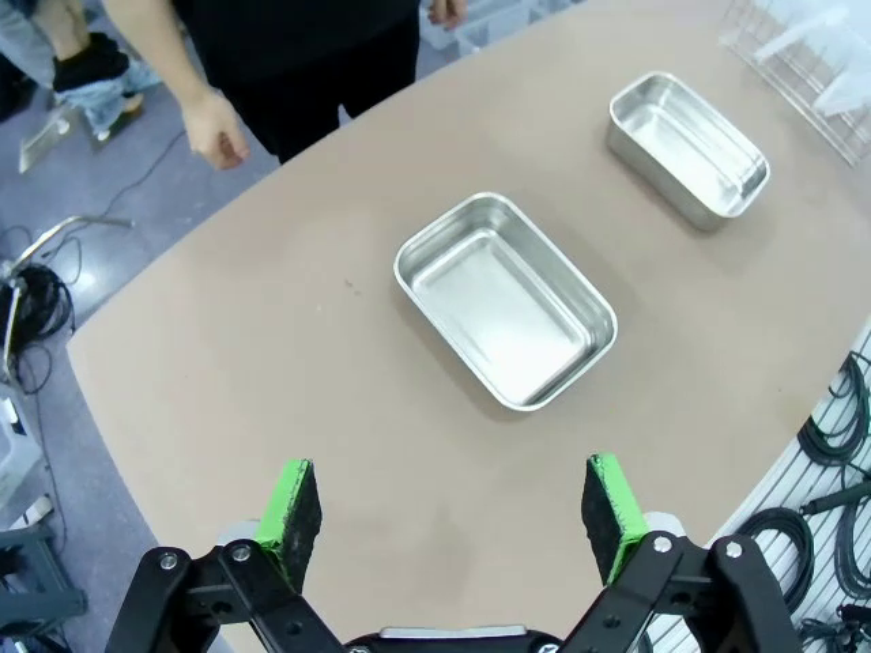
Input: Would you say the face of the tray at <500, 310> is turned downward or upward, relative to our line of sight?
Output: up
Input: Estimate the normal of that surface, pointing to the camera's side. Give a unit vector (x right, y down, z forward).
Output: [-0.04, -0.28, -0.96]
